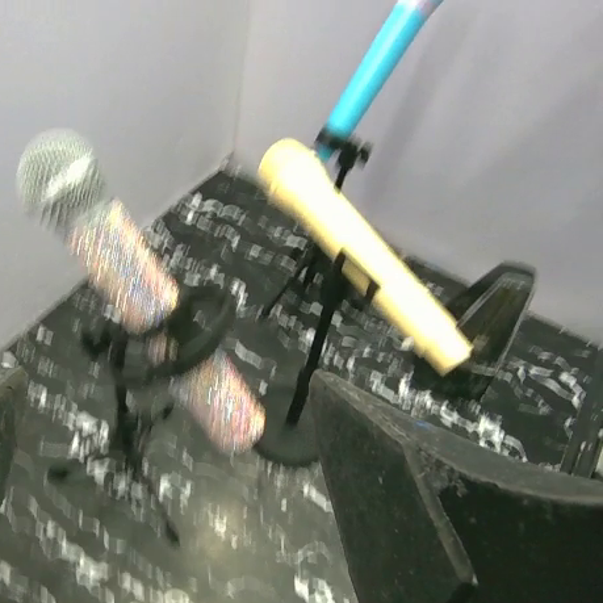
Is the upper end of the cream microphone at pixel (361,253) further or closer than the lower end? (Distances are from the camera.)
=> further
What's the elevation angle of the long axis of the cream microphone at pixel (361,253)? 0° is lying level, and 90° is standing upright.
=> 10 degrees
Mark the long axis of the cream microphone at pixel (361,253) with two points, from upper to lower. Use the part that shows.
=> (265,153) and (464,361)
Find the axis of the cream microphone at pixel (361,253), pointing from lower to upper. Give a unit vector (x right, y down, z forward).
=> x=-0.62, y=-0.74, z=0.24
